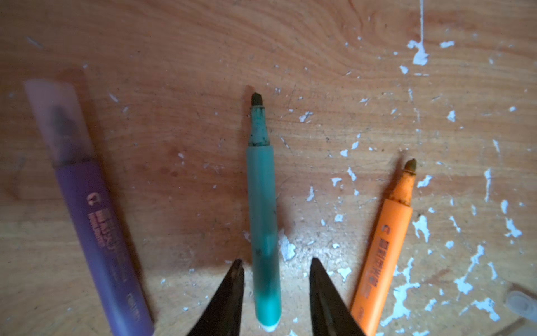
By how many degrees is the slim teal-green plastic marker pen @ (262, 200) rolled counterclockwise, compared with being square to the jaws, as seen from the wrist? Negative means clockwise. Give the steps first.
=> Ends: upper (257, 92); lower (269, 332)
Axis, lower to upper (right, down, forward): (-0.05, -0.99, -0.10)
Fingers: (0.01, -0.48, 0.88)
Result: 3
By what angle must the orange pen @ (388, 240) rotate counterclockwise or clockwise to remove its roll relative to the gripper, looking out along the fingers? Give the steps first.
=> Ends: upper (413, 158); lower (360, 331)
Axis, lower to upper (right, down, forward): (0.29, -0.96, -0.07)
Fingers: (0.01, -0.48, 0.88)
Result: Turn it 18° CCW
